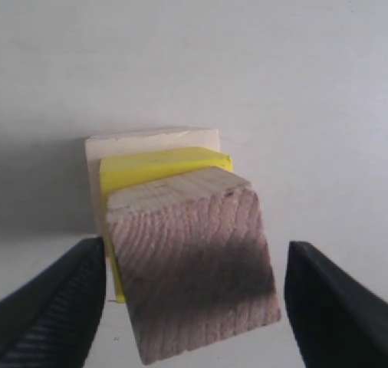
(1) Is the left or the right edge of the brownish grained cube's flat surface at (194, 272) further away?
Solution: The right edge
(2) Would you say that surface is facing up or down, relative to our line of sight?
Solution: Down
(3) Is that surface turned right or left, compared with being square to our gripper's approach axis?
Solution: Right
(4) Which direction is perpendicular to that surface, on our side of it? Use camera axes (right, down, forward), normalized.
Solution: x=0.18, y=0.16, z=-0.97
